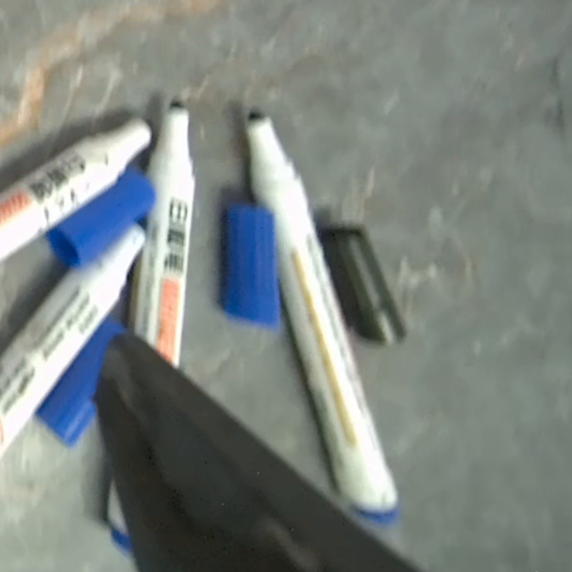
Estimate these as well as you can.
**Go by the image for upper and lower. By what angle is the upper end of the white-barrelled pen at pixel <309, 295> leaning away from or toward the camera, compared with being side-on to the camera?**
25° toward

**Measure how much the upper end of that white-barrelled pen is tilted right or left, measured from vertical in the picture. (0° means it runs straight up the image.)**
16° left

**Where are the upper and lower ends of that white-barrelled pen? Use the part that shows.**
<256, 110> and <375, 523>

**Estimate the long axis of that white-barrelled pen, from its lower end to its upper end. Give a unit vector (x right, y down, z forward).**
[-0.14, -0.91, -0.39]

